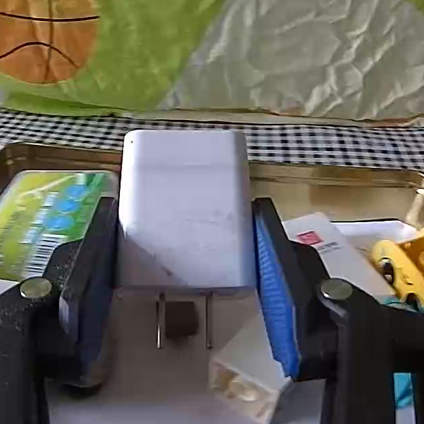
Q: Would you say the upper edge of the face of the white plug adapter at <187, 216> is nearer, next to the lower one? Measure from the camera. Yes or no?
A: No.
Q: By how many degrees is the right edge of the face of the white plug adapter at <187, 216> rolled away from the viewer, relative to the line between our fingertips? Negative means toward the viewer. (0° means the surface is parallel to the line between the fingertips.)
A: -1
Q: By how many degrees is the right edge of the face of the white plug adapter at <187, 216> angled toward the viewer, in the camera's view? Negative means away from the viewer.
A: 0
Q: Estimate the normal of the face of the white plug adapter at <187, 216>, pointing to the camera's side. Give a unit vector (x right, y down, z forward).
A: x=0.05, y=-0.32, z=-0.94
